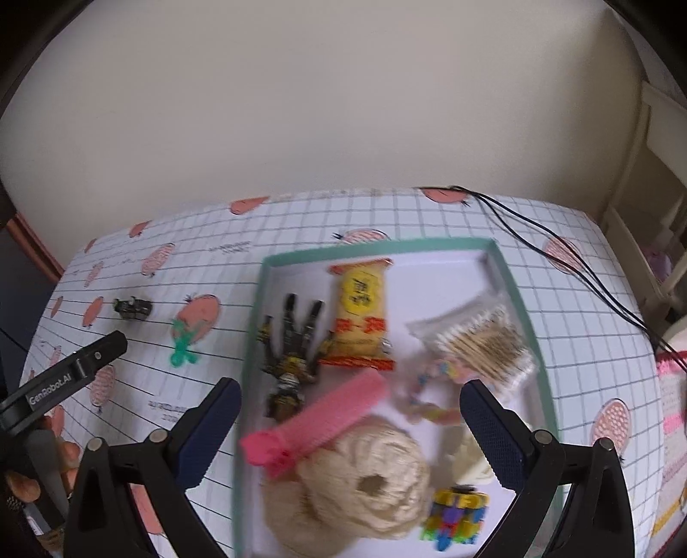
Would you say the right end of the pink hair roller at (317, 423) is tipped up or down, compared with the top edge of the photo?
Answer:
up
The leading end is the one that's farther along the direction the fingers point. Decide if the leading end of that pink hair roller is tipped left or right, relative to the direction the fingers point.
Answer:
right
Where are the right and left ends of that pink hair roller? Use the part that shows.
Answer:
(382, 374) and (250, 466)
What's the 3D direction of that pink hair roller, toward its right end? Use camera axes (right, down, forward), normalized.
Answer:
x=0.79, y=-0.46, z=0.40
